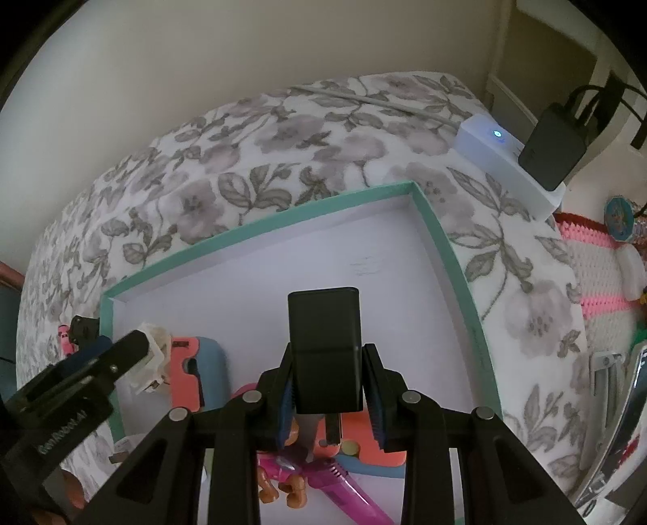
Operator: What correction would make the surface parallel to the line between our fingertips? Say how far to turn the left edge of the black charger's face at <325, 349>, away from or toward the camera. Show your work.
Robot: Normal (right, down, forward): (-0.10, -0.36, -0.93)
Line between the fingertips: (1.00, 0.00, -0.01)
Result: turn it toward the camera by 5 degrees
